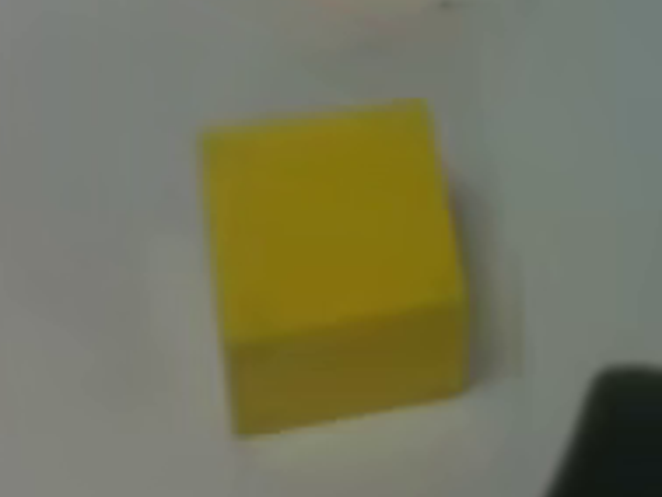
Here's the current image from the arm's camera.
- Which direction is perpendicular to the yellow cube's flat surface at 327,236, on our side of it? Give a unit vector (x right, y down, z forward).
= [0.03, -0.45, -0.89]
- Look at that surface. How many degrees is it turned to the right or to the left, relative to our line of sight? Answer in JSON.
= {"direction": "right", "degrees": 2}
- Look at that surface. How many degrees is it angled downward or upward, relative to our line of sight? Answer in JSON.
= {"direction": "up", "degrees": 27}
